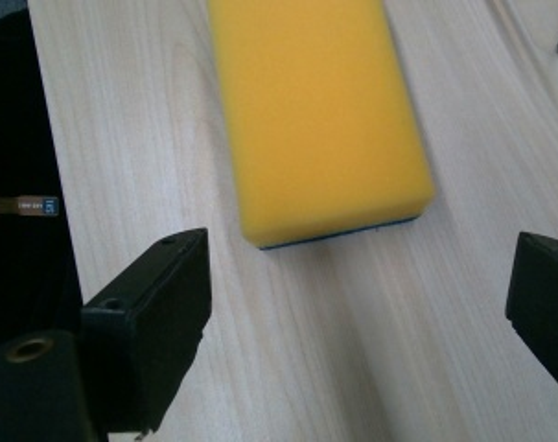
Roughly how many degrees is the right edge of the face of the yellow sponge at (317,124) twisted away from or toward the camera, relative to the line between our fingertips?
1° toward.
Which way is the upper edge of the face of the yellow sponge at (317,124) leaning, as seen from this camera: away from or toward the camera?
Away.
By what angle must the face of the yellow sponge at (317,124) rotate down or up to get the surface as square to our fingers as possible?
Turn it 30° down.
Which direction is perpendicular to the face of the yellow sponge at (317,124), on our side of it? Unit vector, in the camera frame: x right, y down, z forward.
x=-0.12, y=-0.20, z=-0.97
